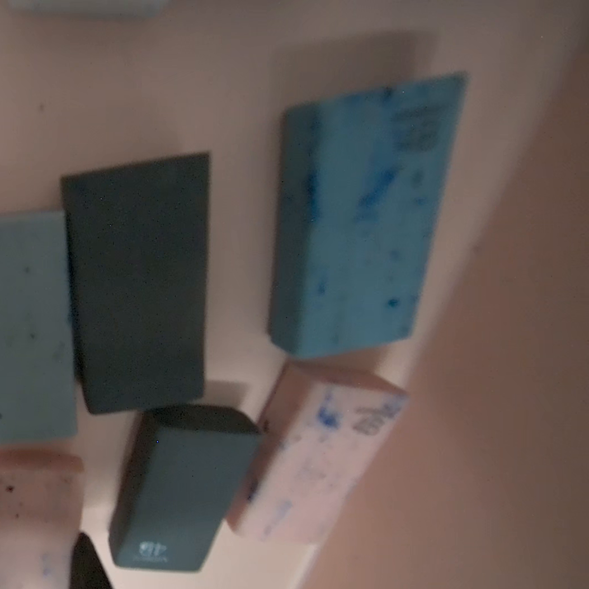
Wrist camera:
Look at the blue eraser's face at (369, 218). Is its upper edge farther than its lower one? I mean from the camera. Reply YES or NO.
NO
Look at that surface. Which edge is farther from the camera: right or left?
Right
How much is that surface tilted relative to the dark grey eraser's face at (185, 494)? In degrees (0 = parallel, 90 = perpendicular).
2 deg
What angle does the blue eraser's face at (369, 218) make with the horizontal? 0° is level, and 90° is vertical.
3 deg
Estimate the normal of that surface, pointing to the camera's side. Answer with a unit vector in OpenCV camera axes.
x=0.57, y=0.30, z=-0.76
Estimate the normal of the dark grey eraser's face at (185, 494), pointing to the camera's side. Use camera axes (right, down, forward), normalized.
x=0.56, y=0.34, z=-0.76
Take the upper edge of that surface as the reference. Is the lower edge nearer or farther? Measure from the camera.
Farther
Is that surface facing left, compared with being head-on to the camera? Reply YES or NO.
NO
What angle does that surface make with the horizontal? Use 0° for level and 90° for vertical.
2 deg
